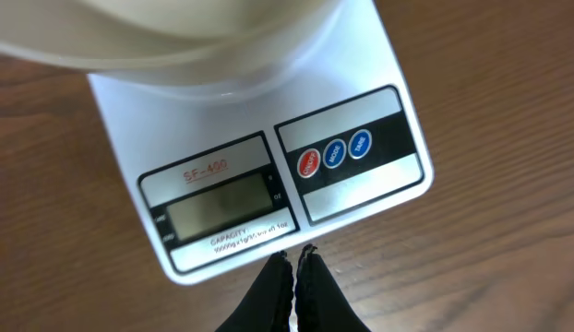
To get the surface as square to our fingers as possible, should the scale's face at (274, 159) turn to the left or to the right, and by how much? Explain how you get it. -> Normal (right, down, forward): (0.05, 0.04, -1.00)
Fingers: (0.04, -0.44, 0.90)
Result: Turn it 5° to the left.
